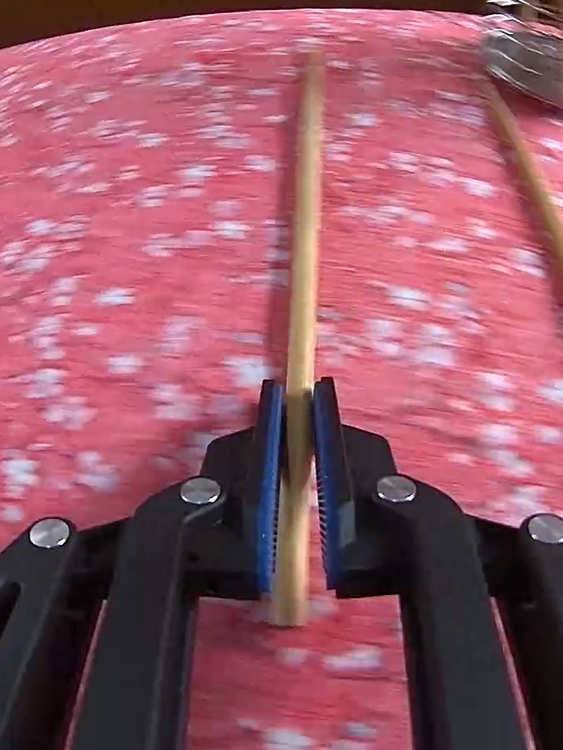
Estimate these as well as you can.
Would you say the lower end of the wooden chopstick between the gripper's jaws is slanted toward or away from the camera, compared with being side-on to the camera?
Toward the camera
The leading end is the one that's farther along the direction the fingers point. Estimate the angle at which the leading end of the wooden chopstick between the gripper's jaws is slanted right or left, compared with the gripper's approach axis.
3° right
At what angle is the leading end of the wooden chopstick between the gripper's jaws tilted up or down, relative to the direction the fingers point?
35° up
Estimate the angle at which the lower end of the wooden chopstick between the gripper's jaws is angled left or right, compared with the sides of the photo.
2° left
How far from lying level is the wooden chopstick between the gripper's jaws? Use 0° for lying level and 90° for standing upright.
1°
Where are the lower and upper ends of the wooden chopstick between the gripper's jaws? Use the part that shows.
(x=290, y=626) and (x=312, y=50)
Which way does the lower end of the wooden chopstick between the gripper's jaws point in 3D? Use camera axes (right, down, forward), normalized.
[-0.06, 0.88, -0.46]
